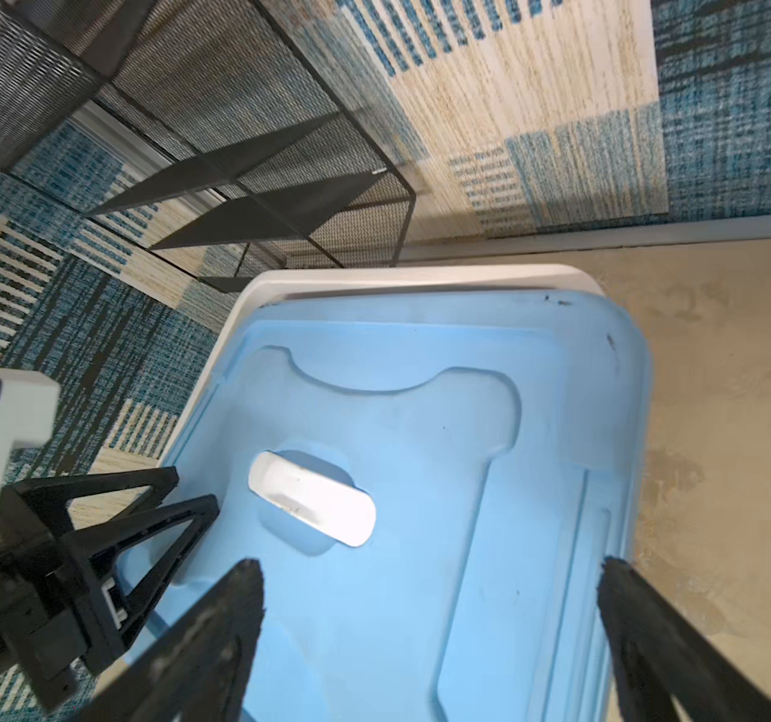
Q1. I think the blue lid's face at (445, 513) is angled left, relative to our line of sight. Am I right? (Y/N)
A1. Y

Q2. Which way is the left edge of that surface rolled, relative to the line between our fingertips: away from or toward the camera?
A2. Away.

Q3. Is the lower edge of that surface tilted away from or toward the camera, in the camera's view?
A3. Toward.

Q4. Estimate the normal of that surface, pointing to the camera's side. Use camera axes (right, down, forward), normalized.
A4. [-0.60, -0.40, -0.70]

